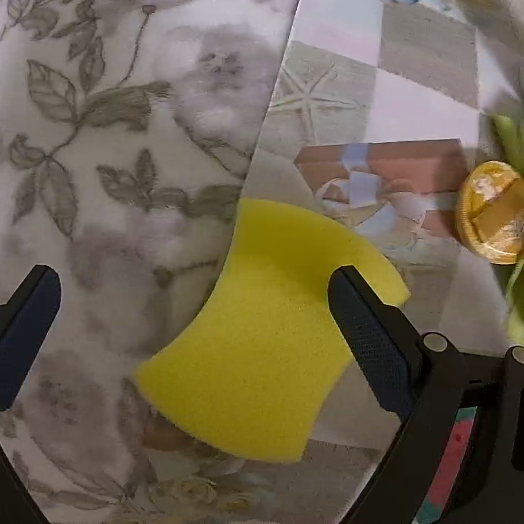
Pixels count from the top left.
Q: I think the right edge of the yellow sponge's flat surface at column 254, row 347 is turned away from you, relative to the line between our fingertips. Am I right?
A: No
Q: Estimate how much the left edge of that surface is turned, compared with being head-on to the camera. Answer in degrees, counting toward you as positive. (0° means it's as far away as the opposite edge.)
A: 0
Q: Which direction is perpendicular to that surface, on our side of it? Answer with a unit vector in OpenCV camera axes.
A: x=0.02, y=-0.04, z=-1.00
